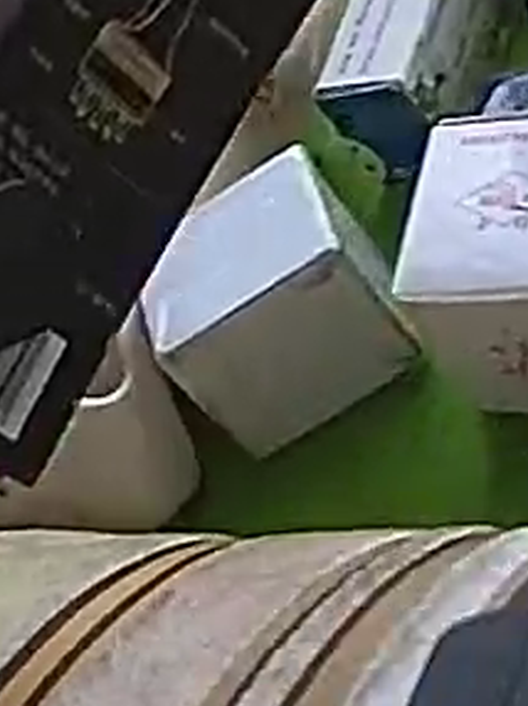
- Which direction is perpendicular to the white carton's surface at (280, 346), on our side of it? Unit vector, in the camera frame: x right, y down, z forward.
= (0.24, 0.64, -0.73)
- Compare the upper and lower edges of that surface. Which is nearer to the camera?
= the upper edge
